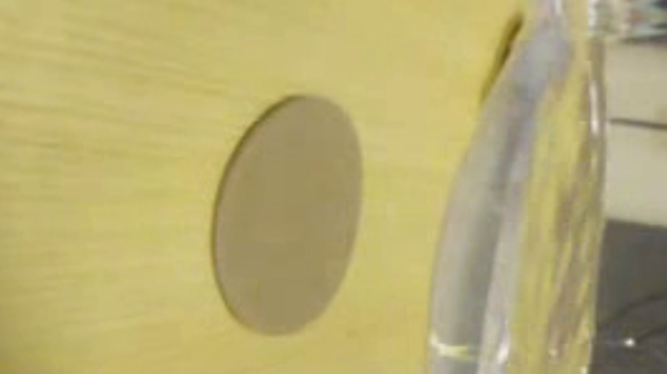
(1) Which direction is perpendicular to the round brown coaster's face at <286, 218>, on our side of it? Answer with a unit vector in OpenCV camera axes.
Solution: x=0.84, y=0.10, z=-0.53
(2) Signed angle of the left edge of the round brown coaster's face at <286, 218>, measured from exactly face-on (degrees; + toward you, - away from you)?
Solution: 55
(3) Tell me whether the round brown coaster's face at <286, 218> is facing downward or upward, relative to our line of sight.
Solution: Downward
